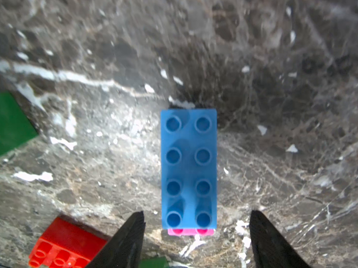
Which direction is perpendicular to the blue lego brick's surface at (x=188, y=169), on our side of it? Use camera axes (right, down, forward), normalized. (-0.06, 0.09, -0.99)
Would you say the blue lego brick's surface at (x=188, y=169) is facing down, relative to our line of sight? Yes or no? yes
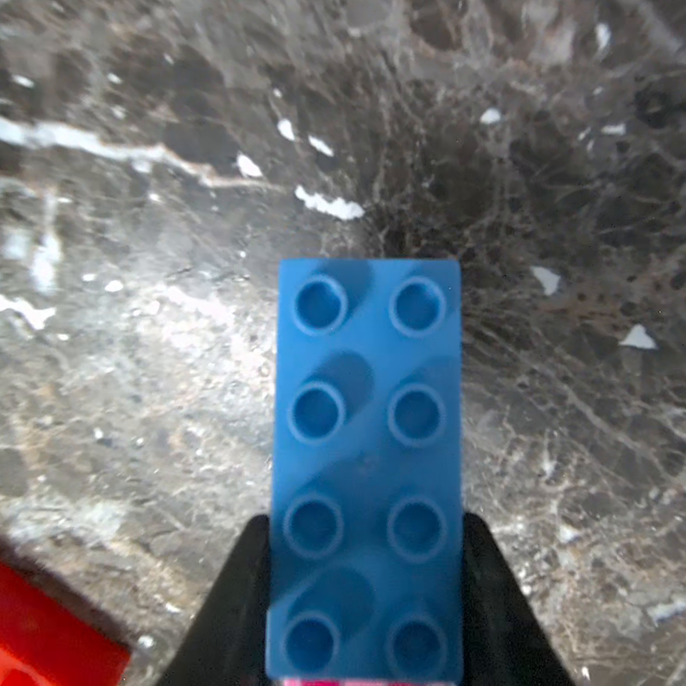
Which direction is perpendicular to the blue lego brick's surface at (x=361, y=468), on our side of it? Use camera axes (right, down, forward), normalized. (-0.08, 0.05, -1.00)
